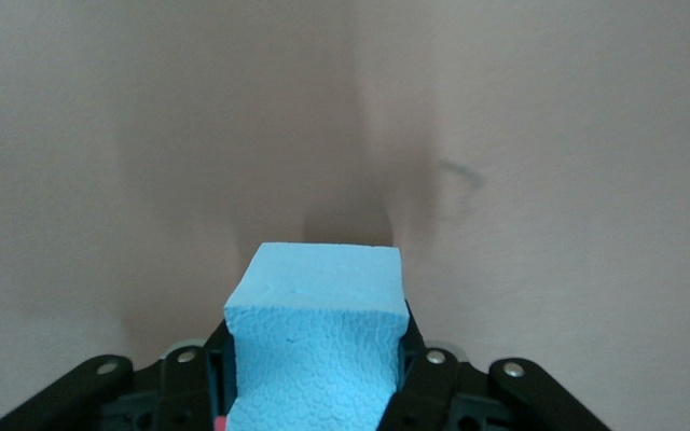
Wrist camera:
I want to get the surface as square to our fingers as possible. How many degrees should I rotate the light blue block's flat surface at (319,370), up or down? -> Turn it 7 degrees up
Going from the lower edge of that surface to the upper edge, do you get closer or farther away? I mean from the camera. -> Closer
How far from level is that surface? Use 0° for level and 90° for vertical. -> 11 degrees
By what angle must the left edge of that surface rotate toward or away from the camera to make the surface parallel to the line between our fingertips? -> Turn it 2 degrees away from the camera
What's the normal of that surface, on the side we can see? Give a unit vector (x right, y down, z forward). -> (0.02, 0.30, -0.95)
